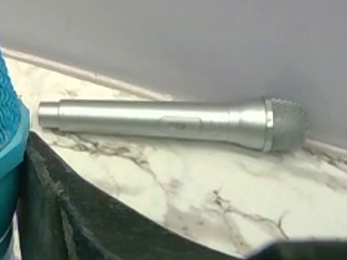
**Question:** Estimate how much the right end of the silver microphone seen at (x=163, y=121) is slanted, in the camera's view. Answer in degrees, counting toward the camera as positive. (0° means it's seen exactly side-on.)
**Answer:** 0

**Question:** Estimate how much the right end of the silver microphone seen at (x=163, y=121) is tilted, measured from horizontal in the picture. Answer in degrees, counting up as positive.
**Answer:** -3

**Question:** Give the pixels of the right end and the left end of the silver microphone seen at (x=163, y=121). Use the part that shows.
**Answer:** (x=307, y=129) and (x=37, y=114)

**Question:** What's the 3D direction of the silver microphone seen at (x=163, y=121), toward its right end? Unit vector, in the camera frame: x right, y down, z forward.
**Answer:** [1.00, 0.05, 0.02]

